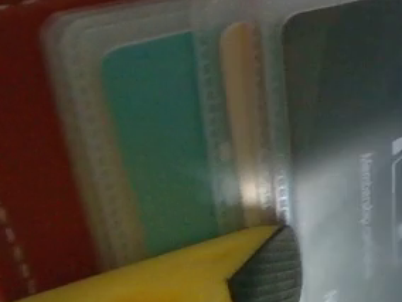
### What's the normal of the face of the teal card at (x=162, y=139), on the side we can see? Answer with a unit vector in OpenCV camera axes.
x=0.23, y=0.45, z=-0.86

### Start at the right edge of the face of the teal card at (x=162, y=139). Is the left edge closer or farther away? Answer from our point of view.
closer

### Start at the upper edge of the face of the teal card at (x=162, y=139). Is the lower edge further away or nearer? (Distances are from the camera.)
further away

